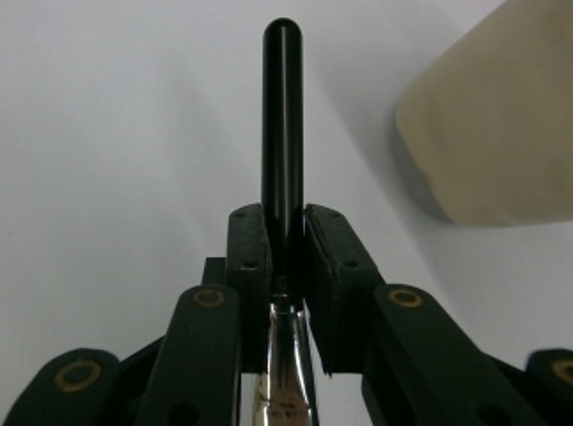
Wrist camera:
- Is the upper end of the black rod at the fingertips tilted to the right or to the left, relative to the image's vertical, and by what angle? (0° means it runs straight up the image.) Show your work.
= Ends: upper (282, 18); lower (284, 297)
Result: 0°
